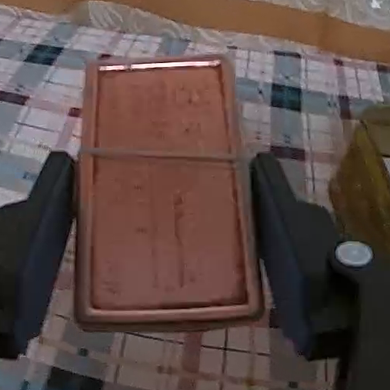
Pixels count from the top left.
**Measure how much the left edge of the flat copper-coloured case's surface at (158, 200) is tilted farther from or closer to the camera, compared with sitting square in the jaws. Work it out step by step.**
Normal (right, down, forward): x=0.00, y=-0.41, z=-0.91
Line between the fingertips: x=1.00, y=-0.01, z=0.08
Result: Farther by 4 deg

